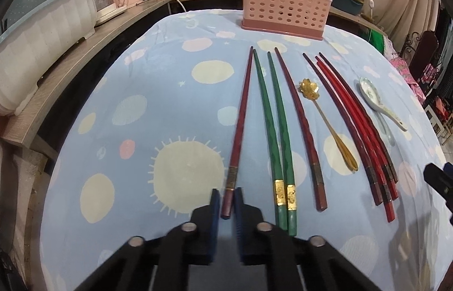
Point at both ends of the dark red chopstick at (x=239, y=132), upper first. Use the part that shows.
(x=251, y=46) and (x=224, y=218)
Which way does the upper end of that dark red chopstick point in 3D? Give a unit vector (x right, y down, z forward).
x=0.17, y=-0.84, z=0.51
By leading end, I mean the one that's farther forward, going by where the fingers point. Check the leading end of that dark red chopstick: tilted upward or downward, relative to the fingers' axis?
Up.
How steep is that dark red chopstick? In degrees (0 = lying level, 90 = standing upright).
0 deg.
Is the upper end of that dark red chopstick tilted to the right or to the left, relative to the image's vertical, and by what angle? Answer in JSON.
{"direction": "right", "degrees": 9}
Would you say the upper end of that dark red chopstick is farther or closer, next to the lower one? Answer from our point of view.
Farther.
